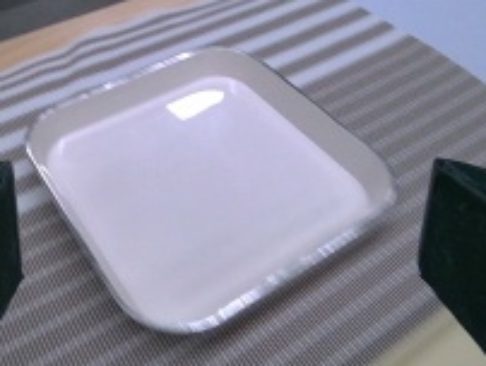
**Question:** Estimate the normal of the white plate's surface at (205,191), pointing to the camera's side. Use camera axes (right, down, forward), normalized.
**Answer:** [0.10, -0.65, -0.75]

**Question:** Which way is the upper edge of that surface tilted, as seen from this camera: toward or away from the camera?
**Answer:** Away

